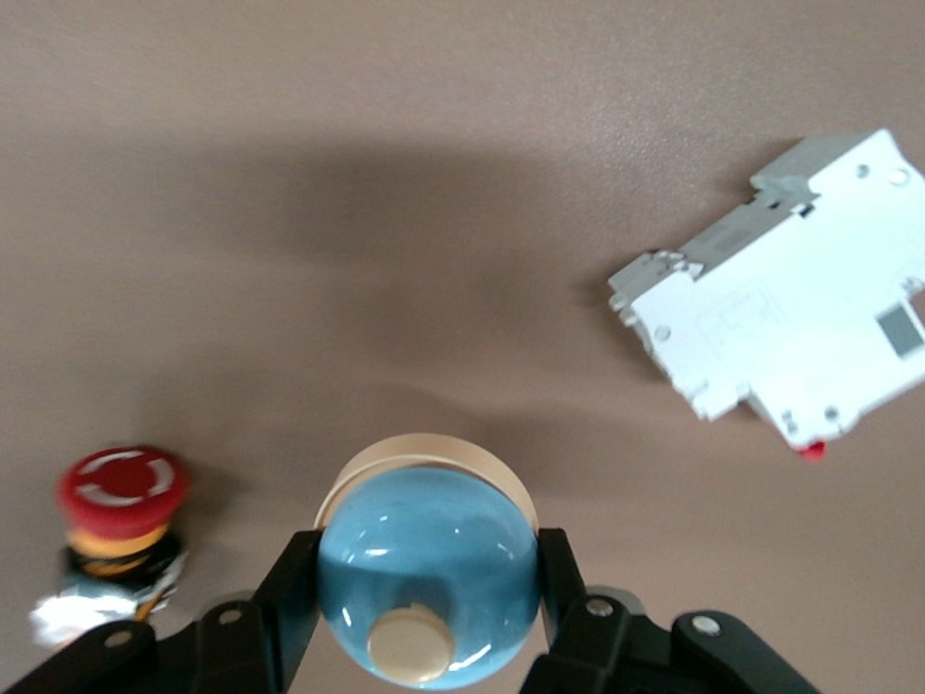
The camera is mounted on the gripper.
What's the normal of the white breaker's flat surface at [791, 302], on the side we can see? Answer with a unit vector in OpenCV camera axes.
(-0.07, 0.30, -0.95)
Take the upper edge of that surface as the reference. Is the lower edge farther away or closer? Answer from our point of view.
farther away
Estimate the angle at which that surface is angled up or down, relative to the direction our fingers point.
down by 11°
